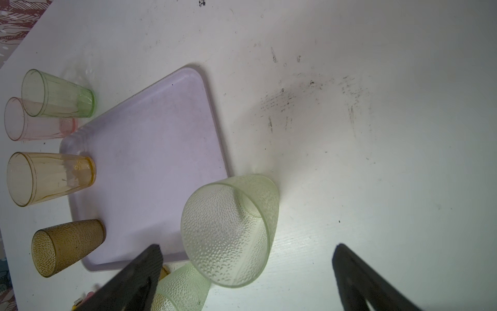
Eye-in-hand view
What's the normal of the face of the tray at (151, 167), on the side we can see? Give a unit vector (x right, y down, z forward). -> [-0.33, 0.05, -0.94]
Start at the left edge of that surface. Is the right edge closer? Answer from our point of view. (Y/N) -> Y
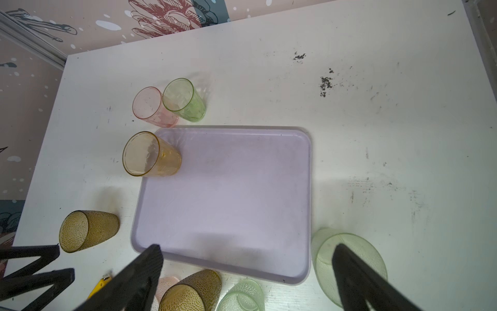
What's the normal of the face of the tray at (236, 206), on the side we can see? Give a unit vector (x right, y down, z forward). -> [-0.21, -0.23, -0.95]
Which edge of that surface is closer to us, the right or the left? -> Right
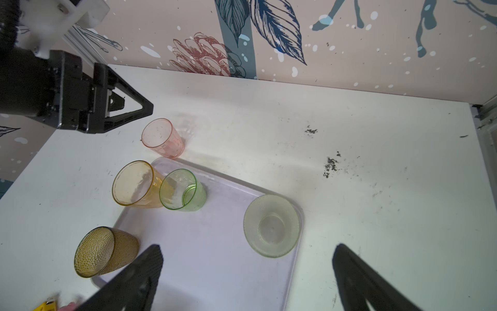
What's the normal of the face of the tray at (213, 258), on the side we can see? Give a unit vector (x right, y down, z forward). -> [-0.14, -0.43, -0.89]
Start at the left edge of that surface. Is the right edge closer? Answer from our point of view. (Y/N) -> Y
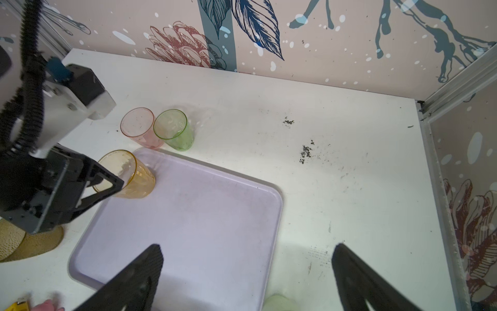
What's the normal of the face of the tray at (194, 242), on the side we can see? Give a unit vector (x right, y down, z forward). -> [-0.02, -0.40, -0.91]
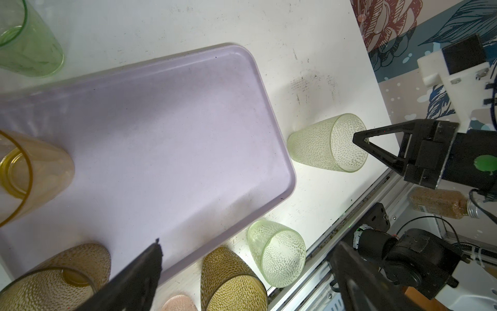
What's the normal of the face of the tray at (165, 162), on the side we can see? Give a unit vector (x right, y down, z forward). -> [0.38, -0.01, -0.93]
